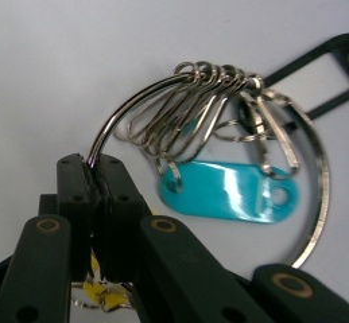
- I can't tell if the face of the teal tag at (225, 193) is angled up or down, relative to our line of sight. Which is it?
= Down.
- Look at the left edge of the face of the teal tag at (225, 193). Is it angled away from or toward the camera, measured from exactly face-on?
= Toward the camera.
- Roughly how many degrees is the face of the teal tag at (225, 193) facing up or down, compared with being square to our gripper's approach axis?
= Up by 8 degrees.
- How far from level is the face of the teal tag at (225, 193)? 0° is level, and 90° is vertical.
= 5 degrees.
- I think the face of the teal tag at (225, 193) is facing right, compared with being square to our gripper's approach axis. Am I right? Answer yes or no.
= No.
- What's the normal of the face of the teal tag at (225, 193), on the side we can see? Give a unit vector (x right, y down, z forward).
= x=0.12, y=0.17, z=-0.98
